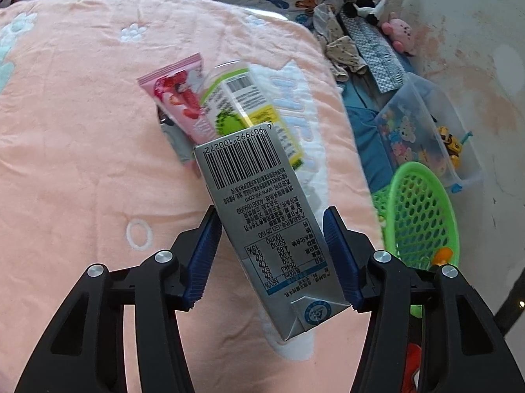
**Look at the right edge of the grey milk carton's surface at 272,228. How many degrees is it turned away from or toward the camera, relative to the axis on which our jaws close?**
Away by 12°

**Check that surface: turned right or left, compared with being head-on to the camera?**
Right

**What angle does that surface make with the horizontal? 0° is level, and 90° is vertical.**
17°

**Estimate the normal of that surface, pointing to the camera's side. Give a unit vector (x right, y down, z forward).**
(0.19, -0.06, -0.98)

